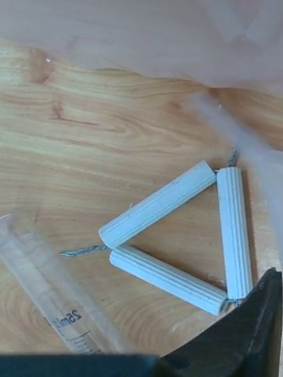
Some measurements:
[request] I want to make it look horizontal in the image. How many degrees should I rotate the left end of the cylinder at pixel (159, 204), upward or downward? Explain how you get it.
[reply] Ends: left (103, 241); right (211, 169)
Result: turn it 34° up
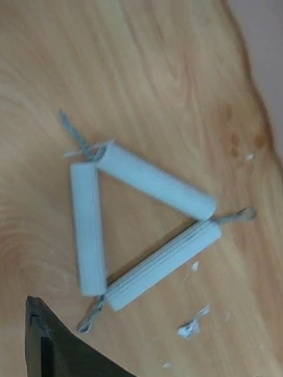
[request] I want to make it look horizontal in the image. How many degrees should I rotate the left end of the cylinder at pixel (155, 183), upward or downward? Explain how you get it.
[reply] Ends: left (100, 155); right (213, 212)
Result: turn it 27° down
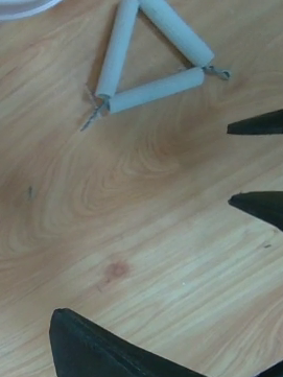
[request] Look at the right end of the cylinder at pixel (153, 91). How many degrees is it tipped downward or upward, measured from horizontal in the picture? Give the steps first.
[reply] Ends: right (204, 75); left (107, 106)
Result: 18° up
